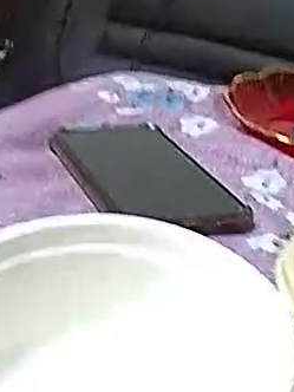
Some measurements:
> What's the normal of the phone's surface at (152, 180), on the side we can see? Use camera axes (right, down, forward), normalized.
[0.12, -0.91, -0.40]
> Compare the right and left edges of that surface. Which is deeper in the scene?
right
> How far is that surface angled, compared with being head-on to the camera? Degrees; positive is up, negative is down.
67
